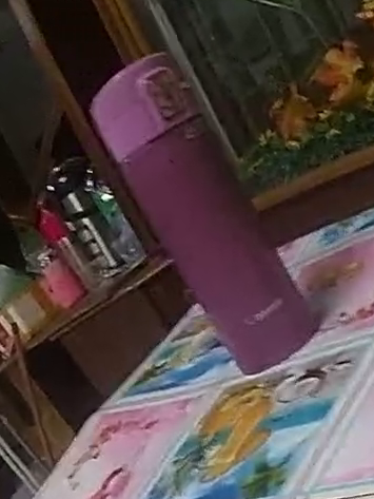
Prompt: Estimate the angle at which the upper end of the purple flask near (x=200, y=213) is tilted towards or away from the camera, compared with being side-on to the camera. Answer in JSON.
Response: {"direction": "towards", "degrees": 6}

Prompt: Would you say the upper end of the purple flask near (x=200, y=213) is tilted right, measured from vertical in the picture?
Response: No.

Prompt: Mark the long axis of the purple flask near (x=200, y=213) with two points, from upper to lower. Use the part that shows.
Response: (x=123, y=68) and (x=284, y=359)

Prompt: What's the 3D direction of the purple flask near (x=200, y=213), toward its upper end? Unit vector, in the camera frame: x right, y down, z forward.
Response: [-0.53, -0.84, -0.14]

